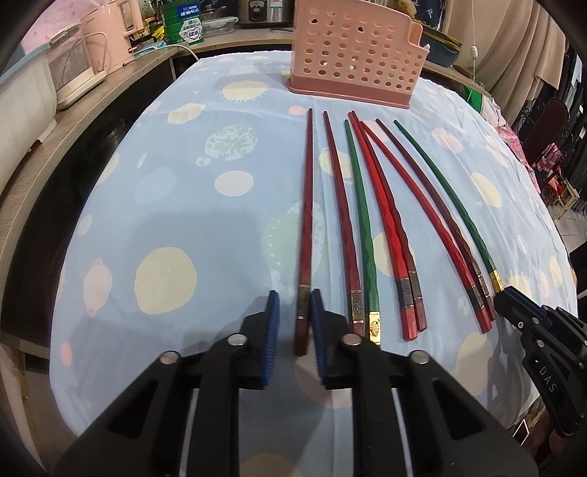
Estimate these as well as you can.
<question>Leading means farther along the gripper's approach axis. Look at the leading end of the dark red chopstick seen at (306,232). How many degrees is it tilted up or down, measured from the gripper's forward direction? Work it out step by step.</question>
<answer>Ends: upper (310,108); lower (300,356)
Axis, lower to upper (right, down, forward): [0.06, -0.87, 0.49]
Fingers: [-0.01, -0.27, 0.96]
Result: up by 45°</answer>
